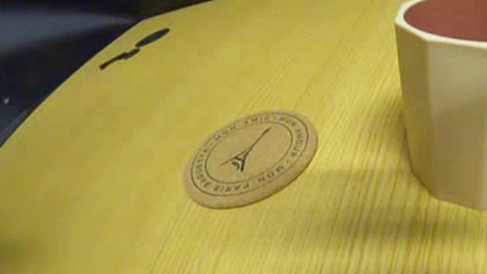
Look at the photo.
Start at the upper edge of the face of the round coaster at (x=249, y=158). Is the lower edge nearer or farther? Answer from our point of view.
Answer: nearer
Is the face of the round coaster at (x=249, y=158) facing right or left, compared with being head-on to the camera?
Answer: left
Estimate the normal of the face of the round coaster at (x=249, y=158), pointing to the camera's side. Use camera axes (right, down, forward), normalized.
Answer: (-0.37, -0.74, -0.56)
